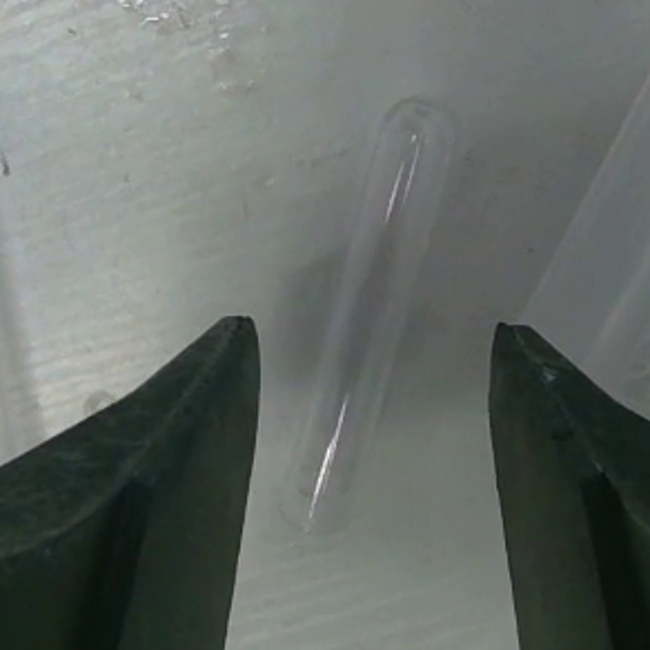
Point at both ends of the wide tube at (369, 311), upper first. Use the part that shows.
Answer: (427, 100) and (309, 531)
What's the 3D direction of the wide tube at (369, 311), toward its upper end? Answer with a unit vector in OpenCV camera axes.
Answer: x=0.24, y=-0.91, z=-0.34
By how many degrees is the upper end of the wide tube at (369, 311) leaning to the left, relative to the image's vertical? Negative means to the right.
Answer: -15
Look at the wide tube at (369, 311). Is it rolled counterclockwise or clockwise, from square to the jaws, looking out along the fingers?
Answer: CW
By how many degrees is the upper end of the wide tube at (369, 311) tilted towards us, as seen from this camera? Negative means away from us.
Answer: 20
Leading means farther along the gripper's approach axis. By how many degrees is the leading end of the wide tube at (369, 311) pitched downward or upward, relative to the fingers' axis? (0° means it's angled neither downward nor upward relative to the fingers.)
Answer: 54 degrees up
